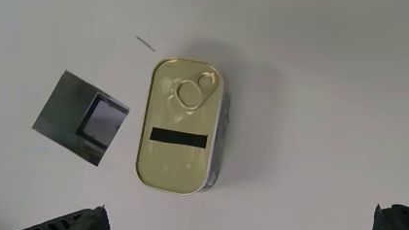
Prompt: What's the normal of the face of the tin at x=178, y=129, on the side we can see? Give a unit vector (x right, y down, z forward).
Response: [-0.21, -0.26, -0.94]

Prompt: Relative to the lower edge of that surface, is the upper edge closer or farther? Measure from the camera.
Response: farther

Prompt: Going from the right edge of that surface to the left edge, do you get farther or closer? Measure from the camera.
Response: farther

